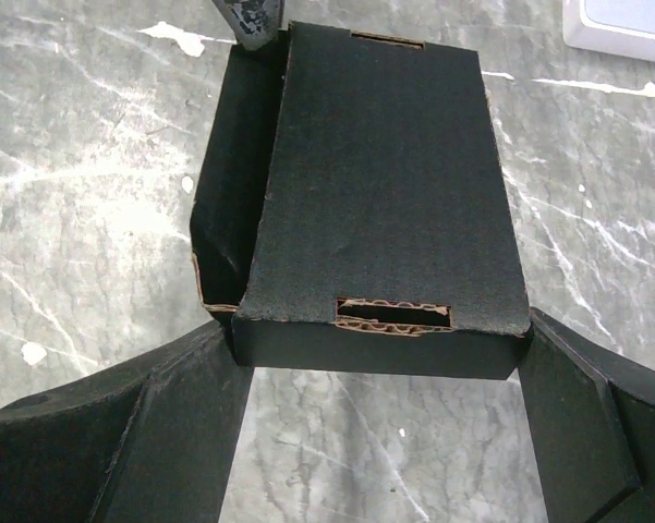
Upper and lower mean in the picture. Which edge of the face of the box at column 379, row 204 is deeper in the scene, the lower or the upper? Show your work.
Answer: Normal (right, down, forward): x=0.05, y=-0.56, z=-0.83
Result: Upper
